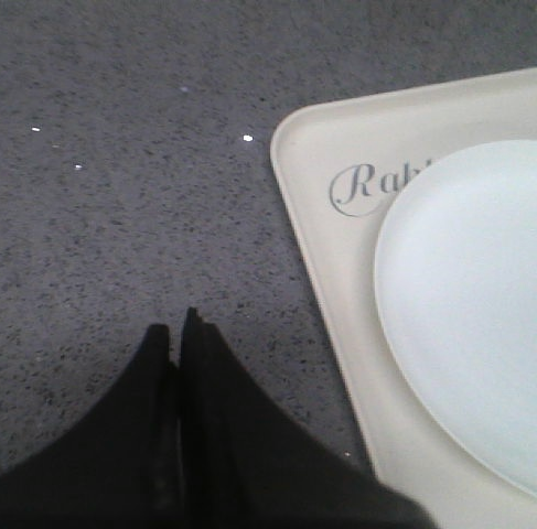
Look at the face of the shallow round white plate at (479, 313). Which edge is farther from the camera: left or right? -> right
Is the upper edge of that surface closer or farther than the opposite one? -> farther
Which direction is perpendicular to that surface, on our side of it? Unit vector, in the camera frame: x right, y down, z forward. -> (0.14, -0.40, -0.91)
